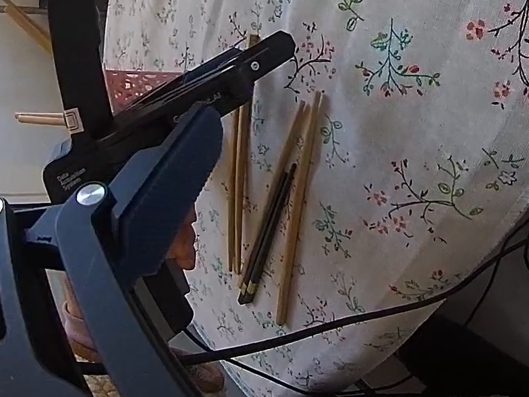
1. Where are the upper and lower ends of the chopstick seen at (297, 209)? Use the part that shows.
(318, 91) and (280, 325)
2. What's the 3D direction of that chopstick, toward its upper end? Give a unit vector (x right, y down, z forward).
[0.12, -0.83, -0.55]
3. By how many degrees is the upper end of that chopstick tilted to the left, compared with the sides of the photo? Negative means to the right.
-9
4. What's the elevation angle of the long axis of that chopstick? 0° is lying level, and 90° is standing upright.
1°
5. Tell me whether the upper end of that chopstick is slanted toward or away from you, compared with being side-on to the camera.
toward
